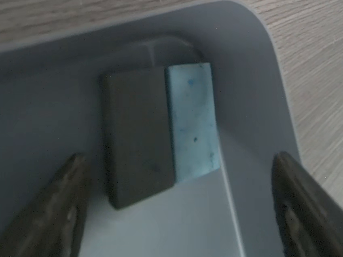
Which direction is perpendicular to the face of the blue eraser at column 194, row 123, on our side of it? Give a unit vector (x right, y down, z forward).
x=0.57, y=0.16, z=-0.81
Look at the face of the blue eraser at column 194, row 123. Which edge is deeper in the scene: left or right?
right
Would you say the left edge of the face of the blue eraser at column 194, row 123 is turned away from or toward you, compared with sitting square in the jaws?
toward
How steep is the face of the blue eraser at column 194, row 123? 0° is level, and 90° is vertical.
2 deg
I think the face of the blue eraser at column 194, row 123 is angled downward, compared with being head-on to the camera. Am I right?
yes
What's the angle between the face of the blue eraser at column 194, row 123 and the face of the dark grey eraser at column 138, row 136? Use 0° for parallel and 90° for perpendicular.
2 deg
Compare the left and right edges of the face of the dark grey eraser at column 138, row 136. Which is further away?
right
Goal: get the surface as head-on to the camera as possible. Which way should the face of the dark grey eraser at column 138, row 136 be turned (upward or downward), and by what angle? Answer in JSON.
{"turn": "up", "degrees": 12}
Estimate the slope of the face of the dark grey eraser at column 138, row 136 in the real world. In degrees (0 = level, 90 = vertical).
3 deg
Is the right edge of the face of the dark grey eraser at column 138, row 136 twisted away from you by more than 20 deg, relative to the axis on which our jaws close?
yes
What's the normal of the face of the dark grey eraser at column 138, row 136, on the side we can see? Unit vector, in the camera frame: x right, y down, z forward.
x=0.53, y=0.16, z=-0.83
